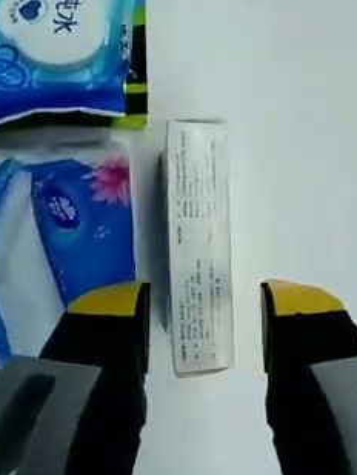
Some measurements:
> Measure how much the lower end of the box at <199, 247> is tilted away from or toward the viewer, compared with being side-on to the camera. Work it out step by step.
Ends: lower <203, 372>; upper <196, 121>
Axis, upper to lower (right, down, forward): [0.02, 1.00, 0.06]
Result: Away by 6 degrees
